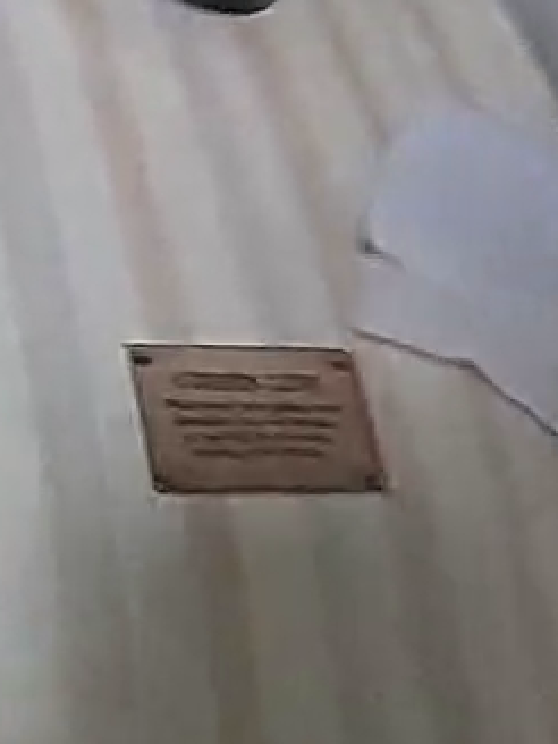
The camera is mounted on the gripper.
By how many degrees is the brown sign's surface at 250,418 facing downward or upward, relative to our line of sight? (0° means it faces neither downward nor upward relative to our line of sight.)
35° upward
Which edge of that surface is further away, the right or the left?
the right edge
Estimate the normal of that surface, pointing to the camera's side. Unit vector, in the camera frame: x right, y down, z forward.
x=0.33, y=-0.57, z=-0.75
